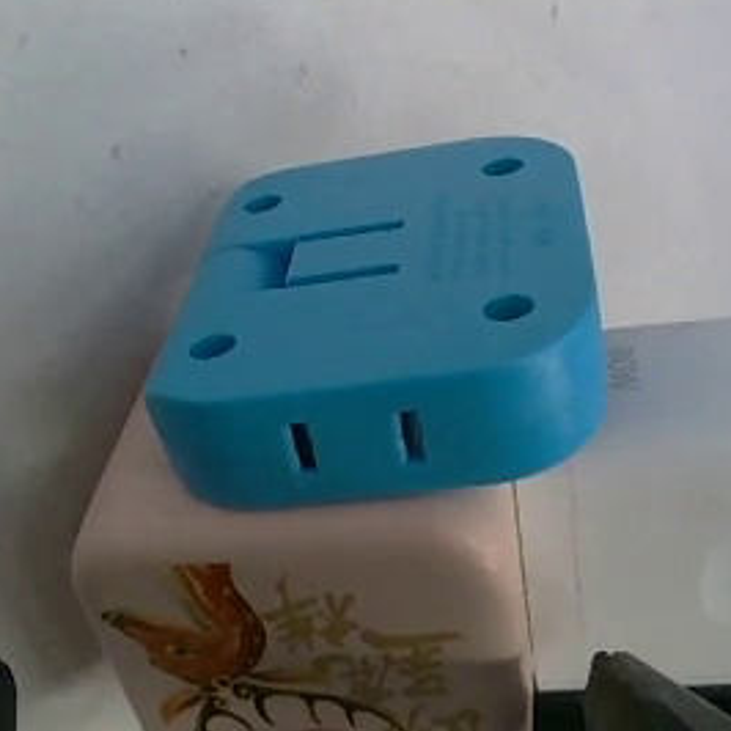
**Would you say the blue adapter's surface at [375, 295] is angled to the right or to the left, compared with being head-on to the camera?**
To the left.

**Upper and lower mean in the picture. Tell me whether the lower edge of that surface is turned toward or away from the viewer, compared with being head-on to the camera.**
Toward the viewer.

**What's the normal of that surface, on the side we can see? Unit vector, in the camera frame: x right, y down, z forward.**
[-0.17, -0.84, -0.51]

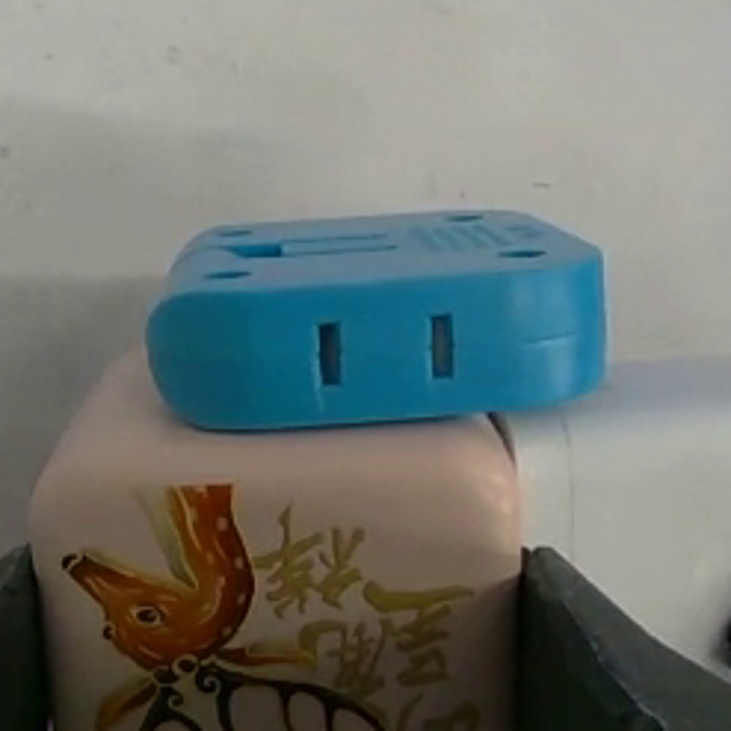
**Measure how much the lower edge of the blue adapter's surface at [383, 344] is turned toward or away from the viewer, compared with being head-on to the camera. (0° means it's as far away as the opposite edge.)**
12° away from the viewer.

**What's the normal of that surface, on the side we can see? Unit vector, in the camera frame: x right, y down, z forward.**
[0.15, 0.22, -0.96]

